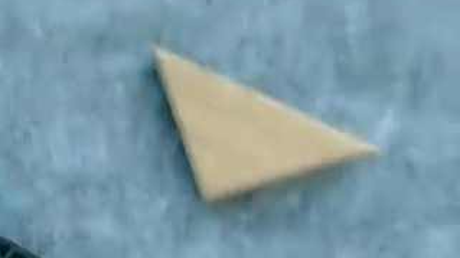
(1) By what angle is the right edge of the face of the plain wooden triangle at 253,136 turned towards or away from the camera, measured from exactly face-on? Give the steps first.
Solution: Normal (right, down, forward): [0.09, -0.17, -0.98]
Result: away by 7°
